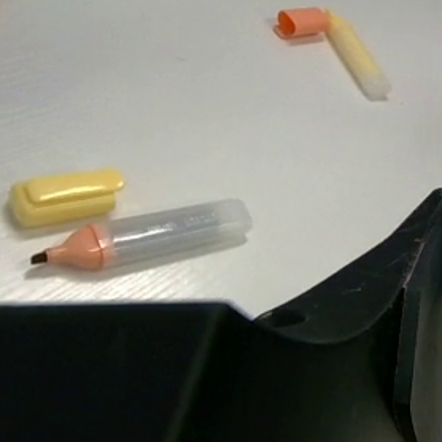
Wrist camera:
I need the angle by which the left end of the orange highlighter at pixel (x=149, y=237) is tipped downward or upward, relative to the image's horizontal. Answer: 12 deg down
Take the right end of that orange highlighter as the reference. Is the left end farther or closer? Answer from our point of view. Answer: closer
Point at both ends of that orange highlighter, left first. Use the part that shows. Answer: (x=31, y=261) and (x=250, y=216)
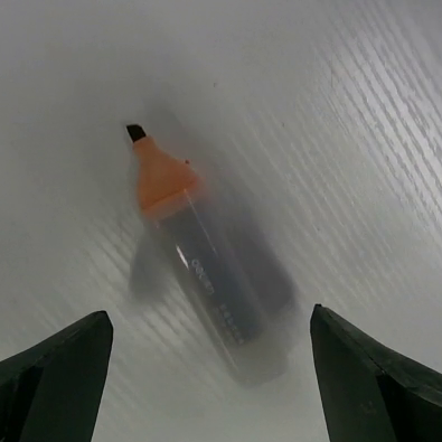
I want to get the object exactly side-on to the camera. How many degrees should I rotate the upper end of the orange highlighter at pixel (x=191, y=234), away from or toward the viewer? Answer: turn it 16 deg away from the viewer
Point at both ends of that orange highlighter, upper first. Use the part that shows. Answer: (x=132, y=123) and (x=248, y=341)
